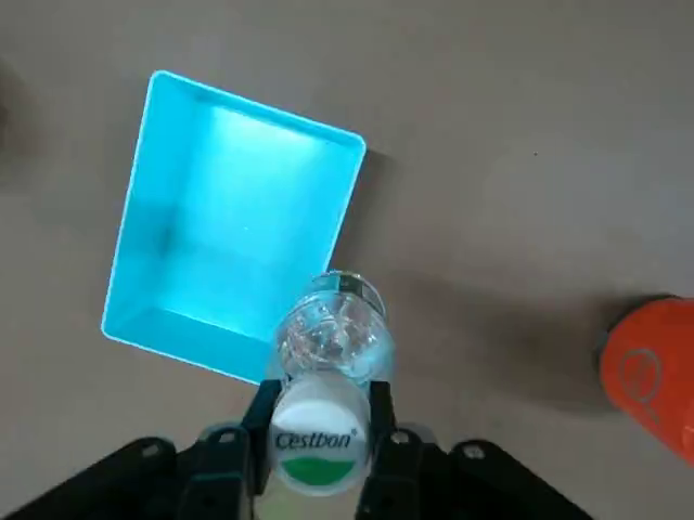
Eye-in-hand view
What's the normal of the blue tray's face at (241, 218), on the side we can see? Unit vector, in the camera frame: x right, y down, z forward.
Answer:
[-0.04, 0.21, -0.98]
